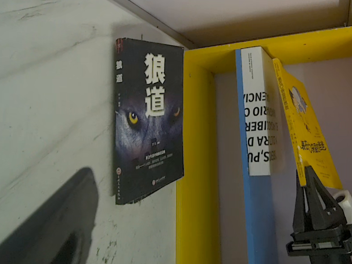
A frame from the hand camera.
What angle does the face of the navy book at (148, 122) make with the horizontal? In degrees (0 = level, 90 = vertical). 8°
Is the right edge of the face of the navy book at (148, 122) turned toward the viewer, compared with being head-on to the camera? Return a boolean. false
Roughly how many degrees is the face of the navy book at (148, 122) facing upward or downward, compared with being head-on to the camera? down by 1°
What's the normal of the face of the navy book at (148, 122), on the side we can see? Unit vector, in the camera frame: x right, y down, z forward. (0.82, 0.02, -0.58)
